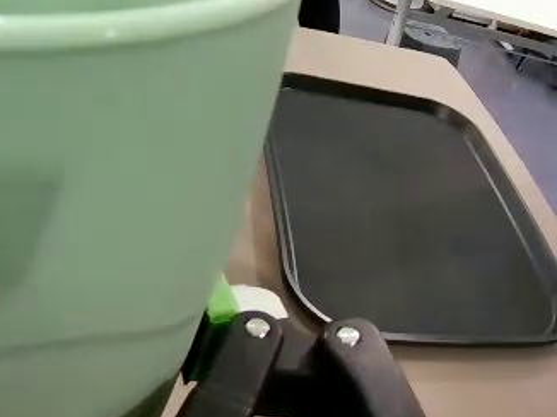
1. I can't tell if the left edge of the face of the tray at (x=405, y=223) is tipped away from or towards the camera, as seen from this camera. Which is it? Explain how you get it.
Normal (right, down, forward): (0.30, -0.75, -0.59)
Result: towards
